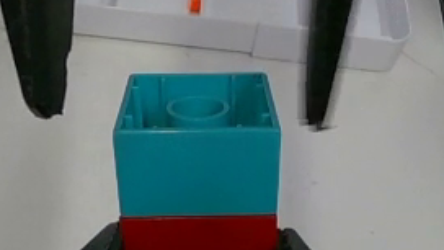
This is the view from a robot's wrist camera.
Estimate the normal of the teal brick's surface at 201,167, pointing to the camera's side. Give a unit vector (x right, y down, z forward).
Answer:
(0.04, 0.43, -0.90)
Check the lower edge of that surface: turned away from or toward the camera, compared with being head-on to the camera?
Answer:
Away.
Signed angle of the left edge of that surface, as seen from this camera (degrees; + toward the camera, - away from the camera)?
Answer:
1
